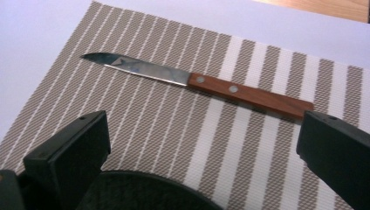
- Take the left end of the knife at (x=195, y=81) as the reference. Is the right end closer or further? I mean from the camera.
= closer
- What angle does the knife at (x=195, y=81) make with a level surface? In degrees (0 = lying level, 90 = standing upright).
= 5 deg
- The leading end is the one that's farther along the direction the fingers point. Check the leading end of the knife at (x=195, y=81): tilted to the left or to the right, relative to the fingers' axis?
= left
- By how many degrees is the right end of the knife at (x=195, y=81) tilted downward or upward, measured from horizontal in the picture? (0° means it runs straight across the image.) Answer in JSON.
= {"direction": "down", "degrees": 15}
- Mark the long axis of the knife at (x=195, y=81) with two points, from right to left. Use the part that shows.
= (x=312, y=111) and (x=82, y=52)
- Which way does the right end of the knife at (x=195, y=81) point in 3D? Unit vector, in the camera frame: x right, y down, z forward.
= (0.93, 0.27, -0.23)
